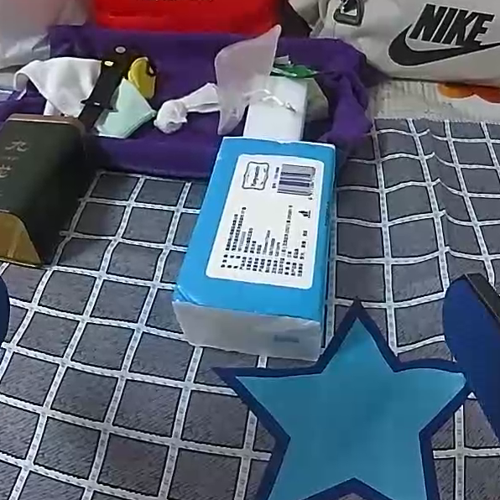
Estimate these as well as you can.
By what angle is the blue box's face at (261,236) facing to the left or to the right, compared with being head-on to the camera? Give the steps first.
Normal (right, down, forward): (-0.03, -0.61, -0.79)
Result: Left by 1 degree.
